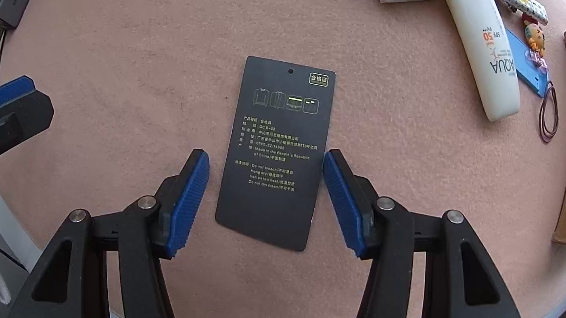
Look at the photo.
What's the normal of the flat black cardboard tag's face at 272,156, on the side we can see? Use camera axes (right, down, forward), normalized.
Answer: [0.00, 0.03, -1.00]
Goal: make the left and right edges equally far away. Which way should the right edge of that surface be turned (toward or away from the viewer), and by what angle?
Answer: turn it away from the viewer by 2°
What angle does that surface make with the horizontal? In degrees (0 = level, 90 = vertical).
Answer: 1°
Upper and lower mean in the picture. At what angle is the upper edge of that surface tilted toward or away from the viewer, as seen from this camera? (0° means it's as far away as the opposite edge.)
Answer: toward by 1°
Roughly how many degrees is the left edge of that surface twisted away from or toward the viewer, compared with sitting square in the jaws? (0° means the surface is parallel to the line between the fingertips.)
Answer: away by 4°
